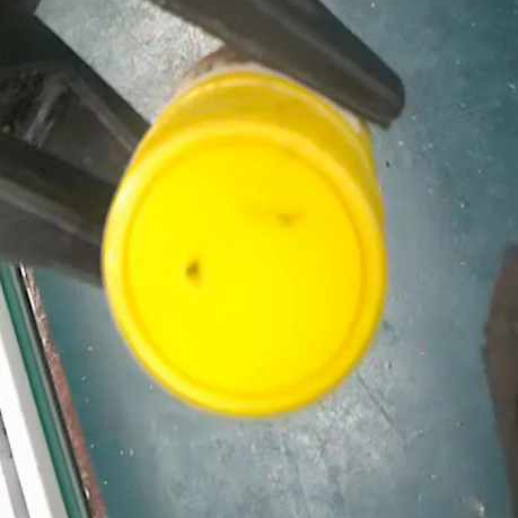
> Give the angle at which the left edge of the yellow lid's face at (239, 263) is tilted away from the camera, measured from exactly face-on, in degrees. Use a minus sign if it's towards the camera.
2
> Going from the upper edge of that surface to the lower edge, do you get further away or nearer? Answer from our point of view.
Further away.
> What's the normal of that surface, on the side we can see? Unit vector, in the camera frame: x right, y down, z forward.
(-0.02, 0.35, -0.94)
